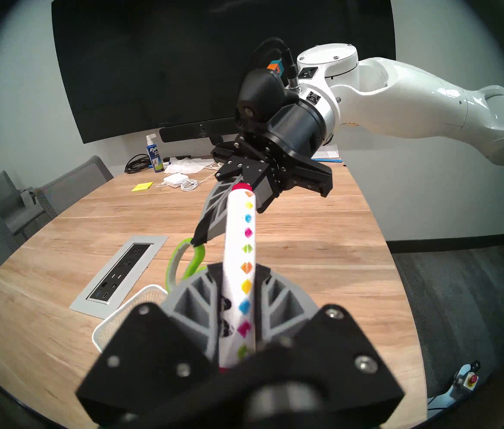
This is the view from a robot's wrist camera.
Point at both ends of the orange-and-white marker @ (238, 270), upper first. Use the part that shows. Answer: (241, 183) and (236, 368)
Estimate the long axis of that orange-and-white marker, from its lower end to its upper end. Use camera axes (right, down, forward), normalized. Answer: x=0.00, y=-0.86, z=0.52
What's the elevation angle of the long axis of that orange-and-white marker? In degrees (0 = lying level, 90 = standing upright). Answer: 27 degrees.
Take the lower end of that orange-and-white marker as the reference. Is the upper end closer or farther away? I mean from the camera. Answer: Farther away.
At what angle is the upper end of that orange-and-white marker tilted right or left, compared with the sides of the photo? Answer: Right by 2 degrees.
